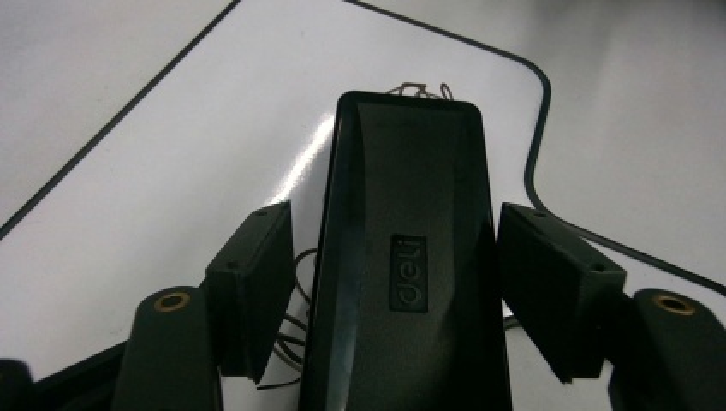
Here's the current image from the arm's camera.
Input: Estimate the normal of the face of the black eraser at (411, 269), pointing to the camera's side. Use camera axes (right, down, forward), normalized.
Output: [0.10, -0.47, -0.88]
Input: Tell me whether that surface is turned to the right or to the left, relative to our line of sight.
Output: Right
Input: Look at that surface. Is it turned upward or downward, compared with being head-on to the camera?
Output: Up
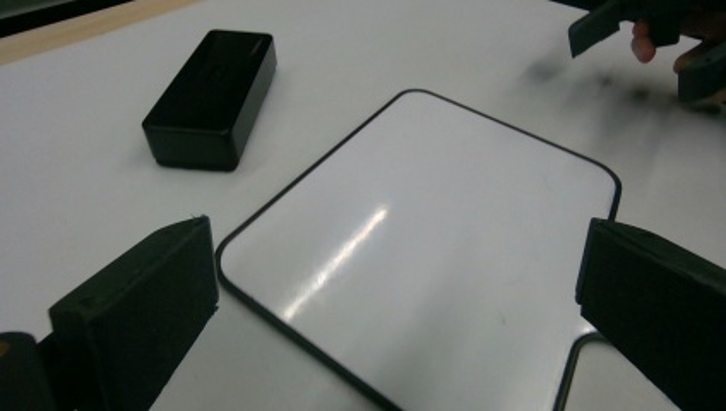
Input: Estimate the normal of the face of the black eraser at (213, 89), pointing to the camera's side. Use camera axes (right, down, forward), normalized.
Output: [0.09, -0.66, -0.74]
